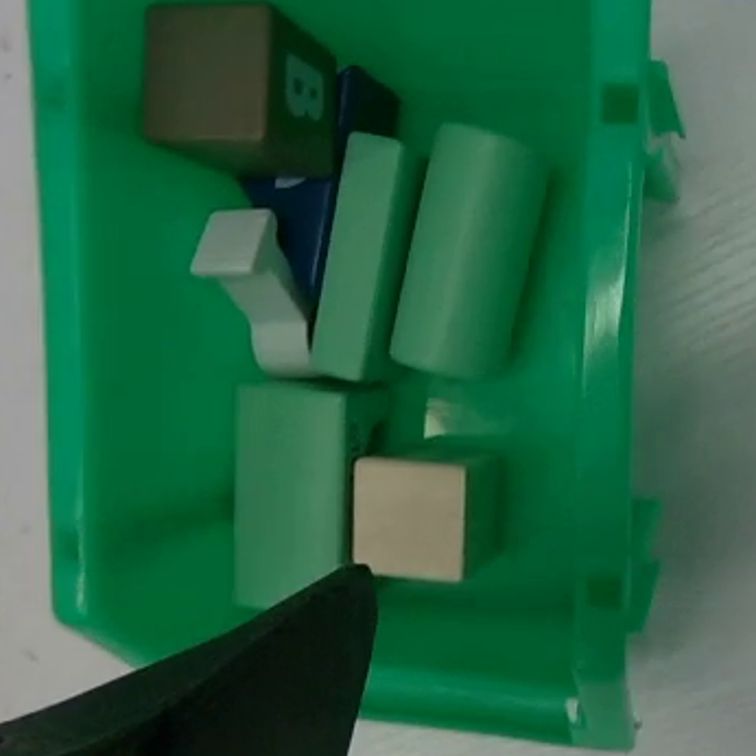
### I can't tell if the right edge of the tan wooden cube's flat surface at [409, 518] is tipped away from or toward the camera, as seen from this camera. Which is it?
Toward the camera.

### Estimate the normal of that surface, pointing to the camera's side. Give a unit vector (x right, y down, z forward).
[-0.37, 0.02, -0.93]

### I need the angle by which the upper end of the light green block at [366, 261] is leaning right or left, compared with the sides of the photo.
Right by 11 degrees.

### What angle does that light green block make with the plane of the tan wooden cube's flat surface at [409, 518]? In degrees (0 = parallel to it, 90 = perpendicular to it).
1 degree.

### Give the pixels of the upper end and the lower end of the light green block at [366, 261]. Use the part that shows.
[390, 139] and [343, 379]

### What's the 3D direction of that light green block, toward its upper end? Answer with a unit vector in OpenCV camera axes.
[0.20, -0.98, -0.08]

